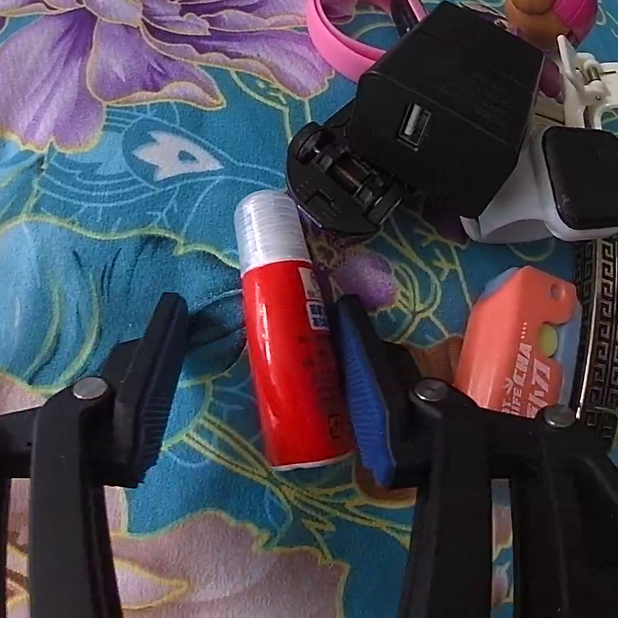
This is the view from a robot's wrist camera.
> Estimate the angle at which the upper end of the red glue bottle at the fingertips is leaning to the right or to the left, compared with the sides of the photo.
left by 11°
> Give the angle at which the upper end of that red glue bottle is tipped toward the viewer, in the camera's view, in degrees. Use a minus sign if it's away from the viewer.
-14
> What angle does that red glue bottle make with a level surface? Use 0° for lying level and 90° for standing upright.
6°
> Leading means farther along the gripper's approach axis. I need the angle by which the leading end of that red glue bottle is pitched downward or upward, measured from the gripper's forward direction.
up by 43°
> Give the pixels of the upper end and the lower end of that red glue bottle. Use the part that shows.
(258, 191) and (314, 467)
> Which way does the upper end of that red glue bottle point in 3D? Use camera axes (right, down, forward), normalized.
(-0.21, -0.94, 0.26)
